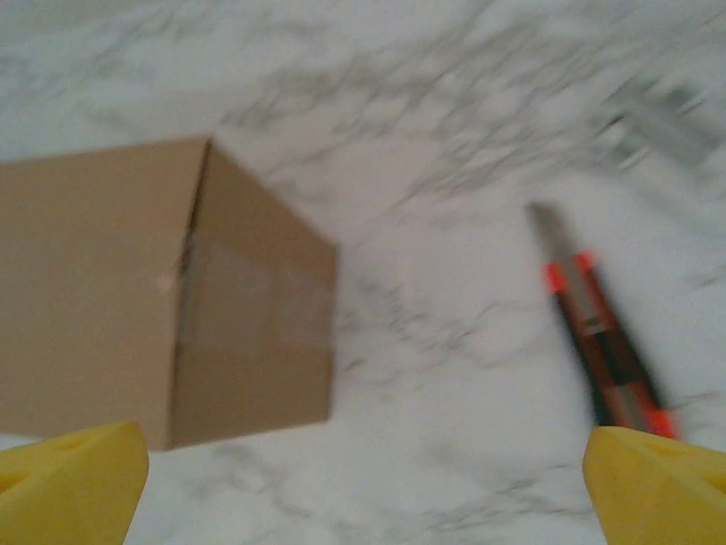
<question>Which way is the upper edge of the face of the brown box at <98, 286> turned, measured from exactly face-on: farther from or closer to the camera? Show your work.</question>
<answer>Normal (right, down, forward): x=-0.29, y=-0.25, z=-0.92
Result: Farther</answer>
